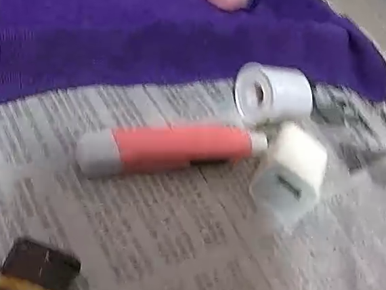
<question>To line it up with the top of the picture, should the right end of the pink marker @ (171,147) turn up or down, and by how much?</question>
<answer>Turn it 5 degrees down.</answer>
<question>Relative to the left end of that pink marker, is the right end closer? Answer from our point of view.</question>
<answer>No.</answer>
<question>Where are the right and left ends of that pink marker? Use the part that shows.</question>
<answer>(267,140) and (75,157)</answer>
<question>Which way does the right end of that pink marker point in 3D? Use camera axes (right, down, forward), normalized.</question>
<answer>x=0.86, y=-0.08, z=0.50</answer>
